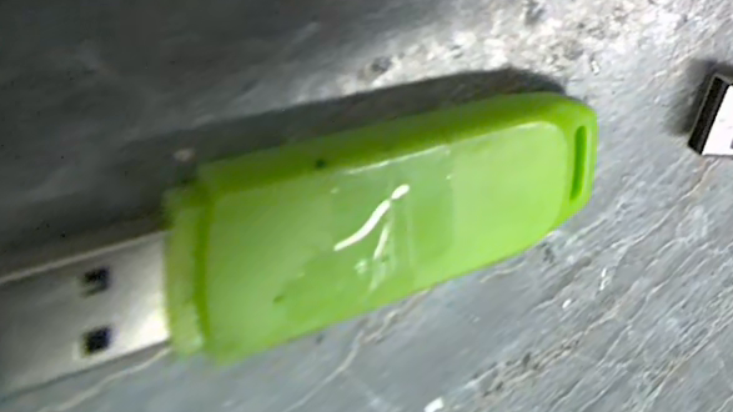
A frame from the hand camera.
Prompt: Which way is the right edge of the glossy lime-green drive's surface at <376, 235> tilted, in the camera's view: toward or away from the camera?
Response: away

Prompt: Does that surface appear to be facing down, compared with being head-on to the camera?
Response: yep

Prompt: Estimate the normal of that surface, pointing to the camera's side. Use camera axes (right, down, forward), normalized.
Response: [0.33, 0.43, -0.84]

